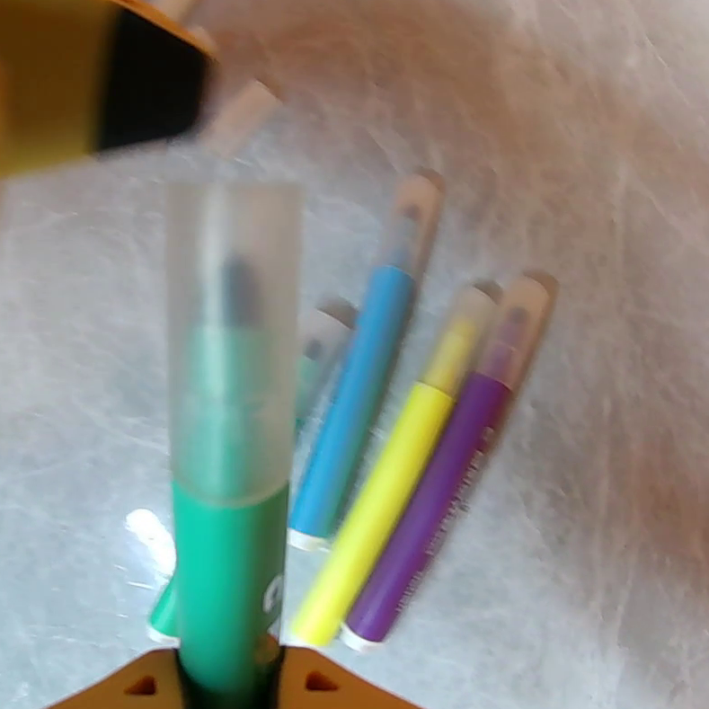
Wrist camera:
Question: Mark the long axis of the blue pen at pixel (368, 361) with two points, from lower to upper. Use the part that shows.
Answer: (300, 548) and (425, 171)

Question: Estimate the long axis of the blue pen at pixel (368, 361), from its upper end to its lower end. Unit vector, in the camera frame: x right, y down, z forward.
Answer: [-0.32, 0.92, -0.25]

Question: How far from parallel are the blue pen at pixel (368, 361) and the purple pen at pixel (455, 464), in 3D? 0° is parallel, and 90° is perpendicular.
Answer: 8°

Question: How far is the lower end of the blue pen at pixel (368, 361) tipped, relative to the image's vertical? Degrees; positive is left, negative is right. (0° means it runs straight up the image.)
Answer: 18

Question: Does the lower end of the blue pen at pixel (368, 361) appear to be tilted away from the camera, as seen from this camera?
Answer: no

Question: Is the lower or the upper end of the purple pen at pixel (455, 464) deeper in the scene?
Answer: the upper end

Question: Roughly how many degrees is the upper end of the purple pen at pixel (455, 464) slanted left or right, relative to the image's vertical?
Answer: right by 26°

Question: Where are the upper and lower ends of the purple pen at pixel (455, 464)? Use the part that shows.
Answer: (536, 271) and (353, 647)

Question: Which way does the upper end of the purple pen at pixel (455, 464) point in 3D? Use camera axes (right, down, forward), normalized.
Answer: [0.45, -0.87, 0.22]

